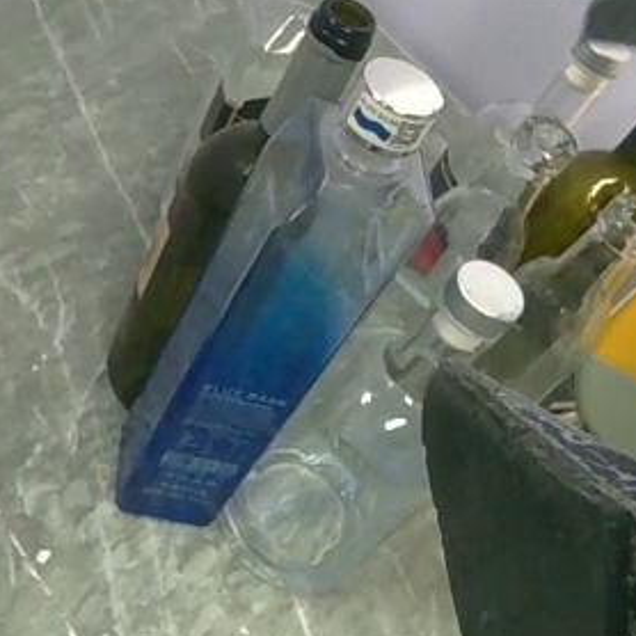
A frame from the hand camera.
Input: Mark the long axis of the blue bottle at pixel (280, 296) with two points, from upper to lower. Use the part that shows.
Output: (416, 67) and (144, 522)
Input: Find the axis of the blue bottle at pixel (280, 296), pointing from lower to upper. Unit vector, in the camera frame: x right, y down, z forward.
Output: [0.42, -0.66, -0.62]
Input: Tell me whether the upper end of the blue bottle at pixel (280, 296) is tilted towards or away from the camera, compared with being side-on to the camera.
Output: towards
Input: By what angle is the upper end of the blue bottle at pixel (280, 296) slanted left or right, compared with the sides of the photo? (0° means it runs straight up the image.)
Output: right by 31°
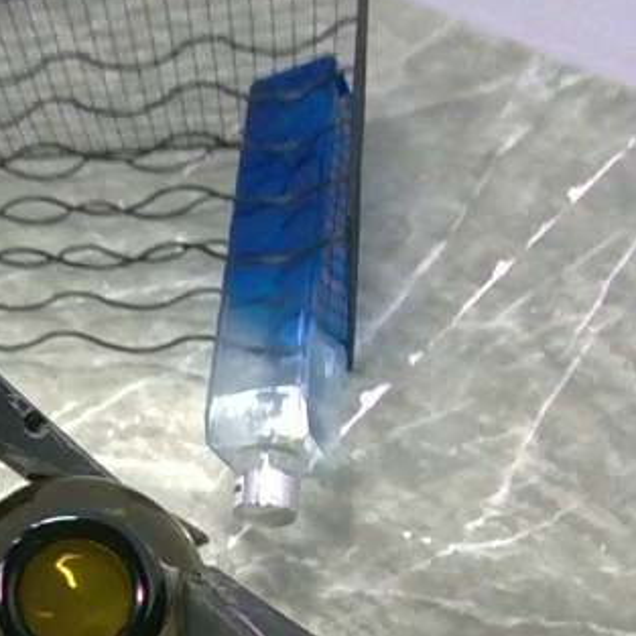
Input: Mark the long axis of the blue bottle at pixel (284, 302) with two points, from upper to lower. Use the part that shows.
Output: (309, 58) and (260, 524)
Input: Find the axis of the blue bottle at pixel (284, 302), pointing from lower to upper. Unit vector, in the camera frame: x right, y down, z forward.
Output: [0.06, -0.87, 0.50]
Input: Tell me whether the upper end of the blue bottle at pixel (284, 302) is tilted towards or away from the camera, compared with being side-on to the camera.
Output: away
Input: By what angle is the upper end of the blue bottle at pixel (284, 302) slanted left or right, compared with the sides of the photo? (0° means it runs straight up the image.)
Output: right by 6°
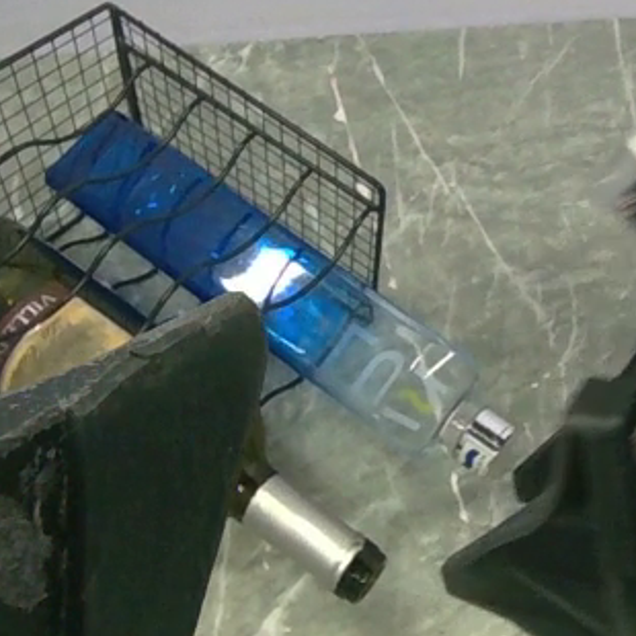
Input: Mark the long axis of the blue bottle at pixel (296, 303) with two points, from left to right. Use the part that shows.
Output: (77, 137) and (498, 454)
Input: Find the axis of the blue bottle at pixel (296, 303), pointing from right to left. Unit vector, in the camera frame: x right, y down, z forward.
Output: [-0.74, -0.57, 0.35]
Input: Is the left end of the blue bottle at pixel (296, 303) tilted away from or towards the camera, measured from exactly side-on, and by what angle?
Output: away by 24°
